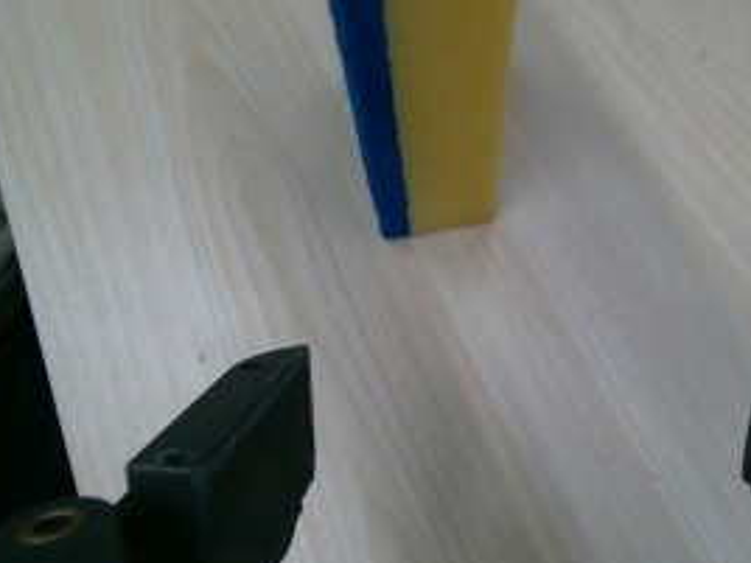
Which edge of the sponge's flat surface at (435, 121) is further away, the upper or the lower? lower
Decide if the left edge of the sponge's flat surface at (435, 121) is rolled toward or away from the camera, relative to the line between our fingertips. toward
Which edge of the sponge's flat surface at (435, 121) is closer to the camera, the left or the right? left
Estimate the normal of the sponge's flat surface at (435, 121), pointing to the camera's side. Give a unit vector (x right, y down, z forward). x=0.13, y=0.84, z=-0.52
